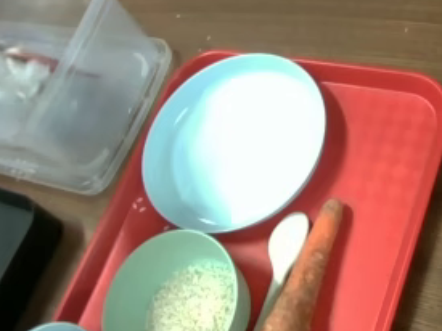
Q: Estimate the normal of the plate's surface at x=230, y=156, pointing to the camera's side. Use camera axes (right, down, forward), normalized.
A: (-0.51, -0.41, -0.76)
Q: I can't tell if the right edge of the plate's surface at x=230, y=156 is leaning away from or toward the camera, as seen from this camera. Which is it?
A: toward
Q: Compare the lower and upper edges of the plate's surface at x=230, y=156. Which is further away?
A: upper
